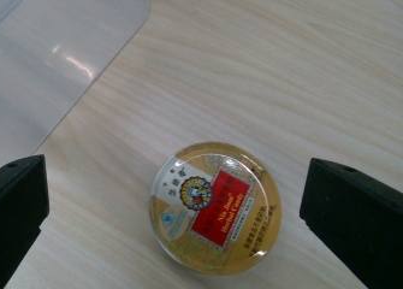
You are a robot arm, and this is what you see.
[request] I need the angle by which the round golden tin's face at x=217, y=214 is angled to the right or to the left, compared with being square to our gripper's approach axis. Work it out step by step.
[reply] Normal (right, down, forward): x=0.18, y=-0.28, z=-0.94
Fingers: x=-0.20, y=-0.31, z=0.93
Result: to the left by 1°
